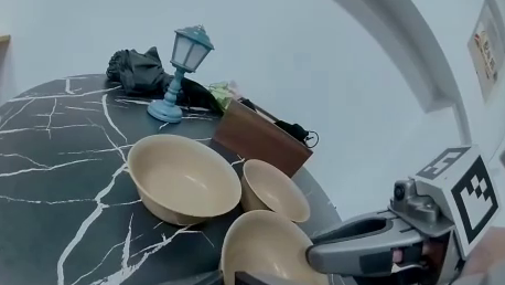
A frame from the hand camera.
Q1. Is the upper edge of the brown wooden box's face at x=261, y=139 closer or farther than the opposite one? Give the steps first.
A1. Normal (right, down, forward): (-0.05, 0.32, -0.95)
Result: closer

